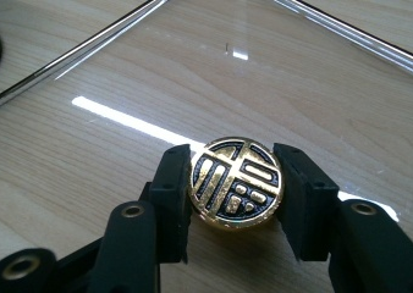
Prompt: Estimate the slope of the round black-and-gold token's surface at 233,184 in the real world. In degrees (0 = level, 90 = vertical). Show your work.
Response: Normal (right, down, forward): [-0.10, -0.49, -0.87]
Up: [-0.01, -0.47, -0.88]
Result: 6°

